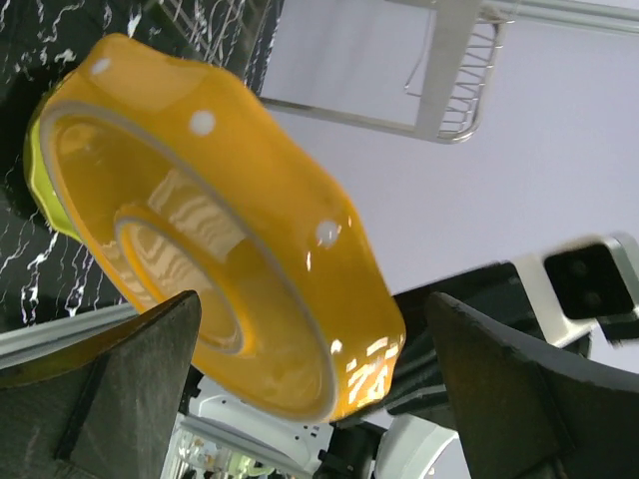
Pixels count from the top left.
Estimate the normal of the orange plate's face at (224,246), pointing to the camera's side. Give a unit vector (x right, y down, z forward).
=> [-0.58, 0.52, -0.62]
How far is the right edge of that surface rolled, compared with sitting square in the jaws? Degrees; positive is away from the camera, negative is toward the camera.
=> -35
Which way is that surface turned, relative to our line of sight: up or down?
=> Down.
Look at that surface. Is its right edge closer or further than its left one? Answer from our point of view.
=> Closer.
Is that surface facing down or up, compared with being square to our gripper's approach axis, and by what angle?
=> Up by 8°.
